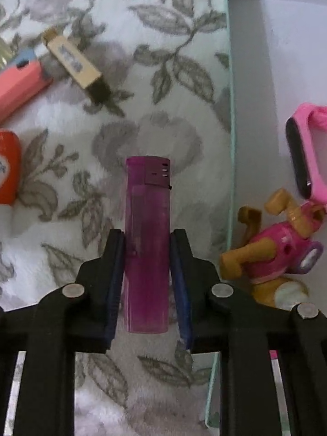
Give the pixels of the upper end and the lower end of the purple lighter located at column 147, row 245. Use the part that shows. column 147, row 156 and column 146, row 333
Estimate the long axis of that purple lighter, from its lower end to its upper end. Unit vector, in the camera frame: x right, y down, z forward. [0.00, -1.00, -0.02]
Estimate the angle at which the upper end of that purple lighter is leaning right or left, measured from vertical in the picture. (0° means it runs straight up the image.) 0 degrees
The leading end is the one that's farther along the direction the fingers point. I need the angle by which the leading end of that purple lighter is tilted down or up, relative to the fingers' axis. up by 65 degrees
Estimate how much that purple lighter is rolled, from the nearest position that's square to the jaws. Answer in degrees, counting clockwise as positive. 0
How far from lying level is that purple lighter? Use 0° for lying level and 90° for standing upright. 8 degrees
